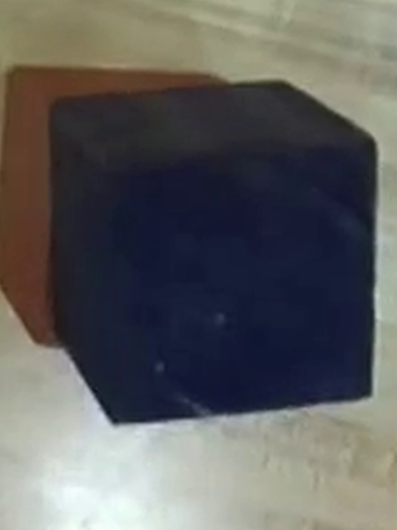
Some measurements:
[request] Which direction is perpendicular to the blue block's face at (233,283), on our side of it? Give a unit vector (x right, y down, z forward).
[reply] x=0.23, y=0.30, z=-0.93
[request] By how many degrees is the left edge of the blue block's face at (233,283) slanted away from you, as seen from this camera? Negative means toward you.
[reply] -15
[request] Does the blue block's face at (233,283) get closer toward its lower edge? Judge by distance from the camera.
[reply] no
